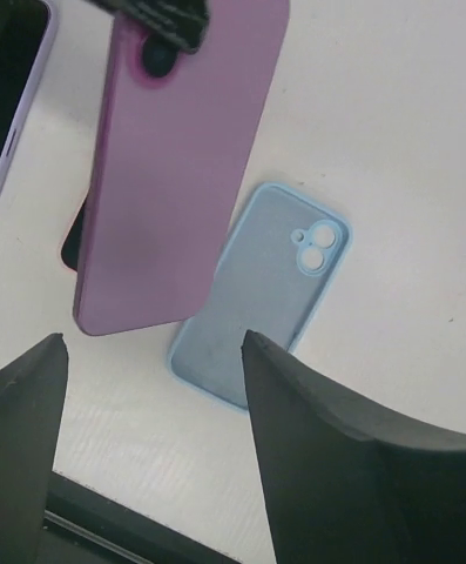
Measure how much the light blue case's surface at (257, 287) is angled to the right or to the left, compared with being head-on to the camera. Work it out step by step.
Normal (right, down, forward): (0.19, 0.02, -0.98)
Result: To the right by 14°.

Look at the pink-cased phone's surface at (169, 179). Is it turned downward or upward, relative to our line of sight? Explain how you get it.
Normal (right, down, forward): (0.64, 0.51, -0.58)
Result: Downward.

